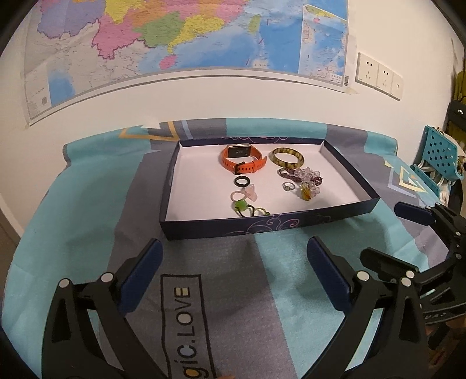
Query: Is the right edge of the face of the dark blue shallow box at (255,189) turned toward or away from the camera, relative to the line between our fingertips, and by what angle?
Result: 2° away
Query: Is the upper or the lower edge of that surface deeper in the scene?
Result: Upper
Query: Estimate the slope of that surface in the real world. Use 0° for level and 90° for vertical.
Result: 1°
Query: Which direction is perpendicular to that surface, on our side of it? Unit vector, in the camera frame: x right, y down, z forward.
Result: [0.04, -0.75, -0.66]
